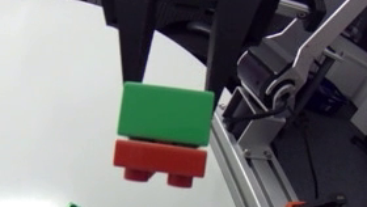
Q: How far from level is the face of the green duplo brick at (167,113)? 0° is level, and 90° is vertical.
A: 52 deg.
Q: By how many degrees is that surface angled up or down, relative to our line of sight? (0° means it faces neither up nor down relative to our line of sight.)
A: 6 deg up.
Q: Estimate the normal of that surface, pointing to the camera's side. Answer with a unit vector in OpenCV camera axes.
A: [0.01, -0.14, -0.99]
